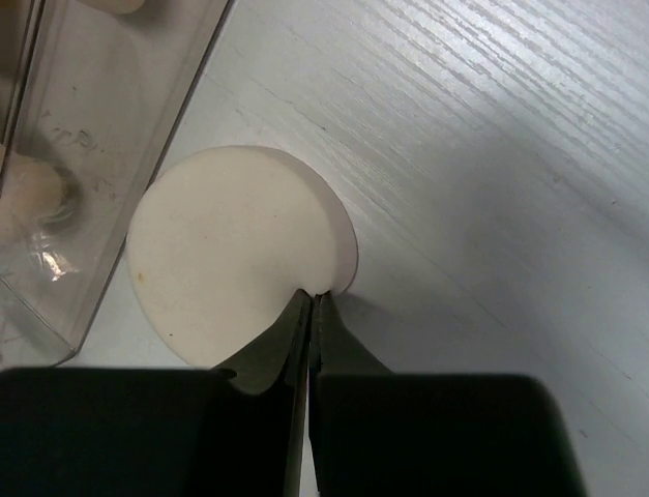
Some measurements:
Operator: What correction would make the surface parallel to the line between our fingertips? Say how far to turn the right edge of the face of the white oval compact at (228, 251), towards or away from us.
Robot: turn it 17° away from us
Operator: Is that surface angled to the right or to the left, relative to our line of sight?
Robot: left
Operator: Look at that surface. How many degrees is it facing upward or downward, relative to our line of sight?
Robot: 14° down
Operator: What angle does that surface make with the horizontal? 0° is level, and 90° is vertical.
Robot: 5°
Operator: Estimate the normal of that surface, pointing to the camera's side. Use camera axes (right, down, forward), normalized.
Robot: [-0.31, 0.20, -0.93]
